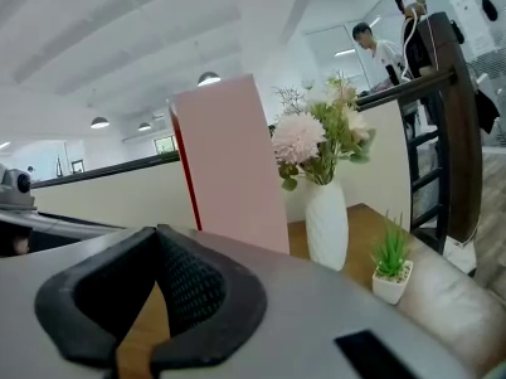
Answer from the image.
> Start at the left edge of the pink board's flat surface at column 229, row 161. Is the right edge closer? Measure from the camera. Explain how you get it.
Normal (right, down, forward): (0.32, 0.20, -0.93)
Result: No.
